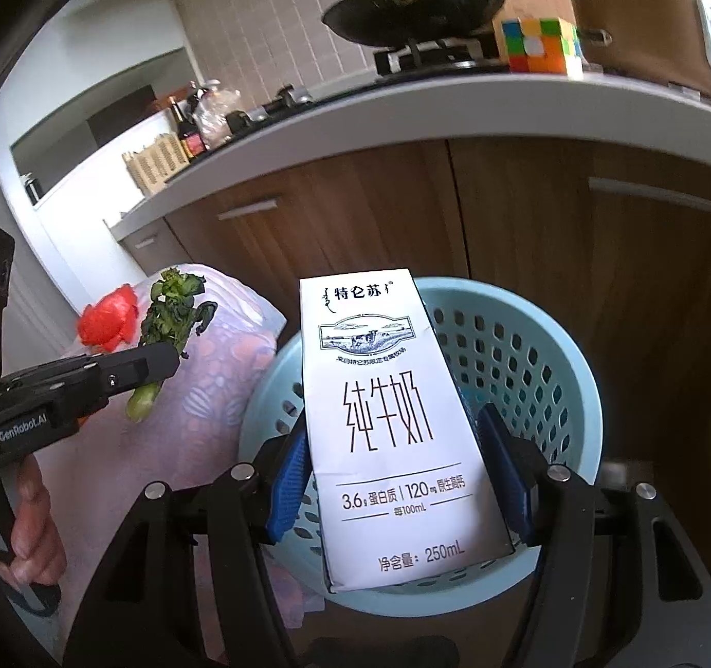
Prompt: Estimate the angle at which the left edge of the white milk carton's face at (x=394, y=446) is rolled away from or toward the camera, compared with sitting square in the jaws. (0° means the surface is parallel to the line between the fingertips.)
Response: Toward the camera by 2 degrees.

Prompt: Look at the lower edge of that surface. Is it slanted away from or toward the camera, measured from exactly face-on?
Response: Toward the camera.

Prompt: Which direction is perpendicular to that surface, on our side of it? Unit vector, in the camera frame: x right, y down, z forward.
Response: x=-0.07, y=-0.66, z=-0.75

